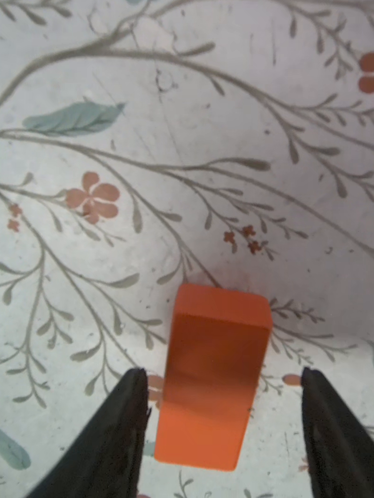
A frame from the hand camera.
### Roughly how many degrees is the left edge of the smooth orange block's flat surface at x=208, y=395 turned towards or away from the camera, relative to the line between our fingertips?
0 degrees

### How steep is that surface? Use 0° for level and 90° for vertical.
1 degree

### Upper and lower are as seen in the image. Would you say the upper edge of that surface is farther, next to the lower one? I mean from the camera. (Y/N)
N

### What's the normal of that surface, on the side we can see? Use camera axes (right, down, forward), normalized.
x=-0.10, y=0.45, z=-0.89

